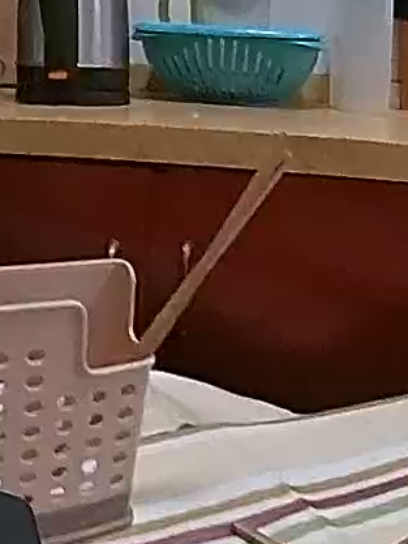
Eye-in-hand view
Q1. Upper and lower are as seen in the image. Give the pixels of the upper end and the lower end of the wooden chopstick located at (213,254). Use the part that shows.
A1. (284,150) and (138,355)

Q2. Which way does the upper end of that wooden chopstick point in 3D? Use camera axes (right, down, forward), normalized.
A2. (0.59, -0.80, -0.12)

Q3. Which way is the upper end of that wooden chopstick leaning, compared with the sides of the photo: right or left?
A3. right

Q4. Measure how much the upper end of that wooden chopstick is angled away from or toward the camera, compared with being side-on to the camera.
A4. 6 degrees toward the camera

